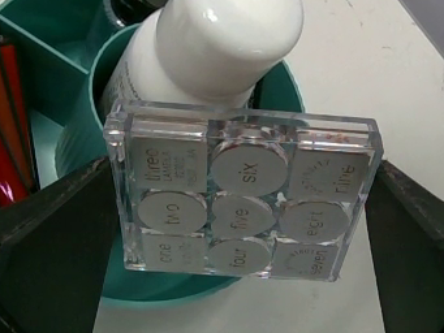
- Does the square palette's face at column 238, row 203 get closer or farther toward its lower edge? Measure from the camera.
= Farther
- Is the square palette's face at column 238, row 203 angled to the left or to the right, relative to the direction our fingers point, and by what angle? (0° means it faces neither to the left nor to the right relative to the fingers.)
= 1 degree to the right
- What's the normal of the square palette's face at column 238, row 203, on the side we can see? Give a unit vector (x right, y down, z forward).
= (-0.05, 0.70, -0.71)
